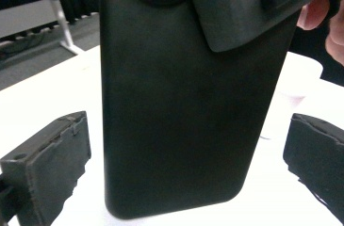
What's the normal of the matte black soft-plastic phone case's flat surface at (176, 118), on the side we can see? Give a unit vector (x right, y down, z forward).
x=0.25, y=0.42, z=-0.87
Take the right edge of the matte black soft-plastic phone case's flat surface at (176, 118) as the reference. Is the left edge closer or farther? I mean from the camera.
closer
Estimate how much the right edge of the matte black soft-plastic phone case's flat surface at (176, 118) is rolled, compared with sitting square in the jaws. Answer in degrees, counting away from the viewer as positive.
13
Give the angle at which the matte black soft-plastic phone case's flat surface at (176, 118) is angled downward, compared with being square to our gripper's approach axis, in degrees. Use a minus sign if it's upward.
8
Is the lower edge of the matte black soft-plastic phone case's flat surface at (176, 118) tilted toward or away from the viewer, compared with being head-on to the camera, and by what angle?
28° away
